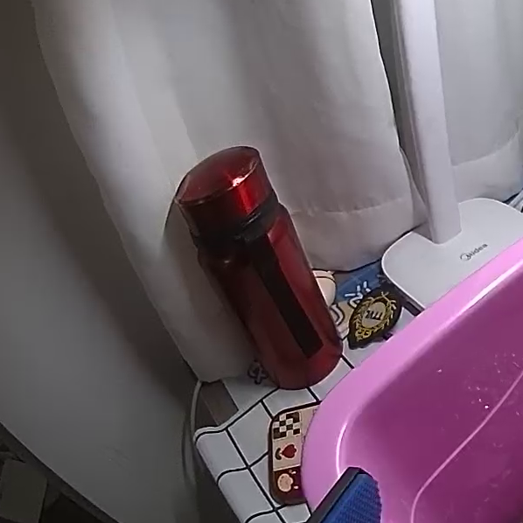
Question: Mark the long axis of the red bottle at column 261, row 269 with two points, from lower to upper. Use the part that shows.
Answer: column 325, row 376 and column 206, row 158

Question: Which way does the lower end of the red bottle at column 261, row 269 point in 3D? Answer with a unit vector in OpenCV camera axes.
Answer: x=0.45, y=0.77, z=0.46

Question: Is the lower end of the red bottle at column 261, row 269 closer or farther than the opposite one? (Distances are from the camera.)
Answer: farther

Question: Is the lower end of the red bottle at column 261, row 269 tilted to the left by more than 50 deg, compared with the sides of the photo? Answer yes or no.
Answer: no

